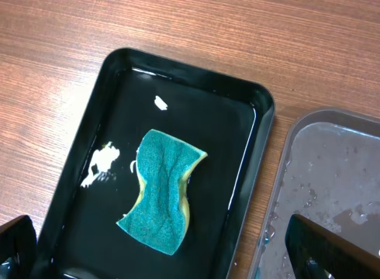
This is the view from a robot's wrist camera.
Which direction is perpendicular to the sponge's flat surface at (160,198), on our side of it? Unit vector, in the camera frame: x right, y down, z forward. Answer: x=0.08, y=-0.13, z=-0.99
